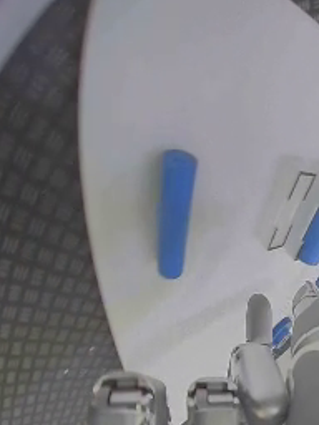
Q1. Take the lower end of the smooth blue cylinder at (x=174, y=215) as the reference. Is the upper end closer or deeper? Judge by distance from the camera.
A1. closer

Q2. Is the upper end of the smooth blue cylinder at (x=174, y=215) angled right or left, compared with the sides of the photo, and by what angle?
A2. right by 6 deg

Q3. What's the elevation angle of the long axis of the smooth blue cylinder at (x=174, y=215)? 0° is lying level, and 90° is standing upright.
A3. 5 deg

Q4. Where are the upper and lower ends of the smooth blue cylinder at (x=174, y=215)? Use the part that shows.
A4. (x=183, y=151) and (x=169, y=278)

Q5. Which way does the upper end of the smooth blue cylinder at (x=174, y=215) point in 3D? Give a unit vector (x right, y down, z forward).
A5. x=0.06, y=-0.89, z=-0.46

